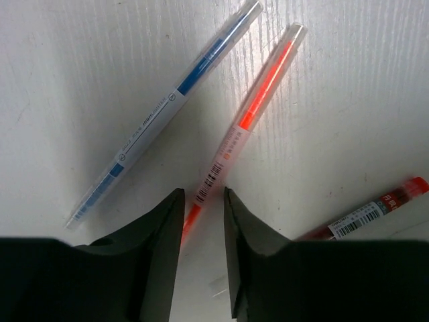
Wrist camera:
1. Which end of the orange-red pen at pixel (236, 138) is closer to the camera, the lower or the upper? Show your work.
Ends: upper (301, 24); lower (177, 239)
Axis, lower to upper (right, down, forward): (0.47, -0.84, -0.26)
Result: The upper end
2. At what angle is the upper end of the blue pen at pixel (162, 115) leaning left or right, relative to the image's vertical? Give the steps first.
Ends: upper (258, 1); lower (68, 228)
Result: Right by 40°
